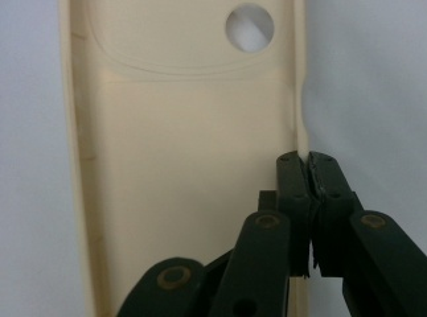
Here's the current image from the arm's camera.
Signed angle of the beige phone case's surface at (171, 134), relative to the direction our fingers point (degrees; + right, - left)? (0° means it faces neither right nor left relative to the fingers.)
4
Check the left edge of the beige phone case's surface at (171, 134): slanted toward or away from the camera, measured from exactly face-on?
Away
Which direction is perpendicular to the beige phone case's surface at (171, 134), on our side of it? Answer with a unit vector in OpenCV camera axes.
(-0.15, 0.09, -0.98)
